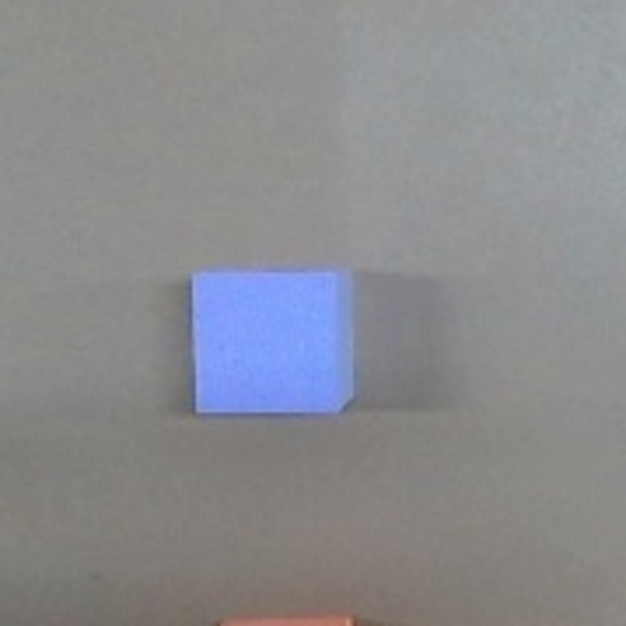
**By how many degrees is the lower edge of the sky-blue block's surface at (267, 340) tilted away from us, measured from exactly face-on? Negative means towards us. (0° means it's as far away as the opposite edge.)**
5

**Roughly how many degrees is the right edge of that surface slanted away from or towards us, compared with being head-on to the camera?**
towards by 12°

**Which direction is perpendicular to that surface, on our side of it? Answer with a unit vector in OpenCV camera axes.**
x=-0.18, y=0.06, z=-0.98

